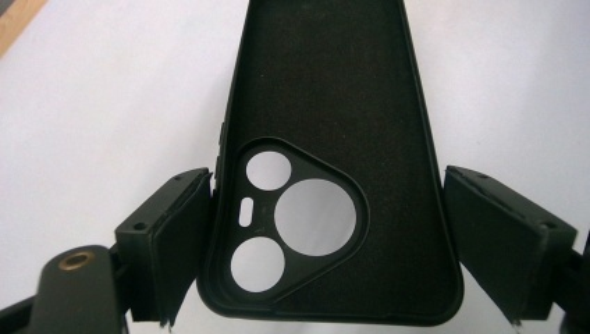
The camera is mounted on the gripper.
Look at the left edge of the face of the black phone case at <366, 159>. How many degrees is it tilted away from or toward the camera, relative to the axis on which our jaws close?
6 degrees away
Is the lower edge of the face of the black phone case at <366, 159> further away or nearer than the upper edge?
nearer
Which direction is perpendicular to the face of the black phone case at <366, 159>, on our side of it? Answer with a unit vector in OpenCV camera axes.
(-0.11, -0.47, -0.88)
